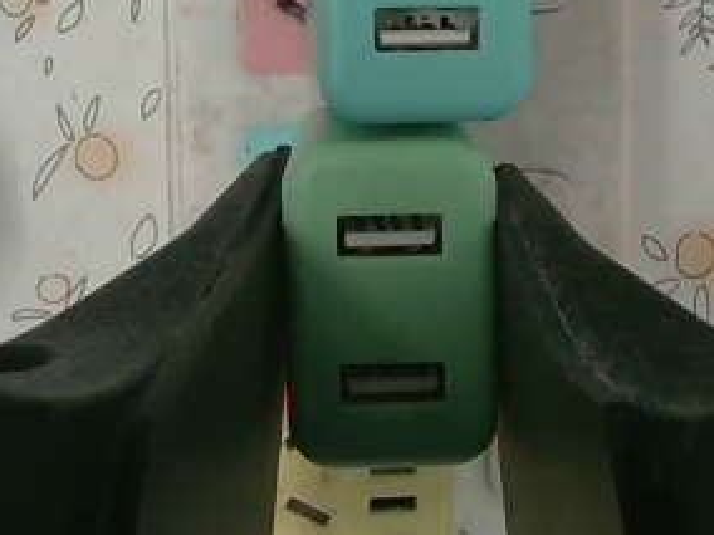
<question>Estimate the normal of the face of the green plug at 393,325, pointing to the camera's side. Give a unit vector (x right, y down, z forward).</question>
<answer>[-0.01, 0.26, -0.97]</answer>
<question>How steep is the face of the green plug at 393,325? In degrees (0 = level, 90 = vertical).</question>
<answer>5°</answer>
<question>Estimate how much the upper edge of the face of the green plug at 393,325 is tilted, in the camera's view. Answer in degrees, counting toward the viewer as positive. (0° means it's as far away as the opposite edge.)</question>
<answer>18</answer>
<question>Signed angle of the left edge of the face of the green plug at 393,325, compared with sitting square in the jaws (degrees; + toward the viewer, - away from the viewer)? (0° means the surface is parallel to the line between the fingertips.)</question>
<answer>2</answer>
